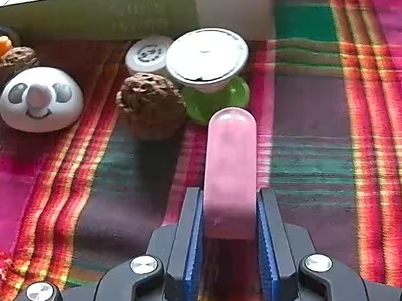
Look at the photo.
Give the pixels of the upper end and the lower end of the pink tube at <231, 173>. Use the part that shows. <235, 107> and <227, 239>
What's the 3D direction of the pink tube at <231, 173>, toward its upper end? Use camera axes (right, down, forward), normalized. (0.09, -0.94, 0.32)
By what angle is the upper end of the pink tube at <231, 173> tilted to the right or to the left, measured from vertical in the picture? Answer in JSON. {"direction": "right", "degrees": 3}
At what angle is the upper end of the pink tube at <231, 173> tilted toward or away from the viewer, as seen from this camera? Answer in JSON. {"direction": "away", "degrees": 16}
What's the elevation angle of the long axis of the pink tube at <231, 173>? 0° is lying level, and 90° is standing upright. 13 degrees
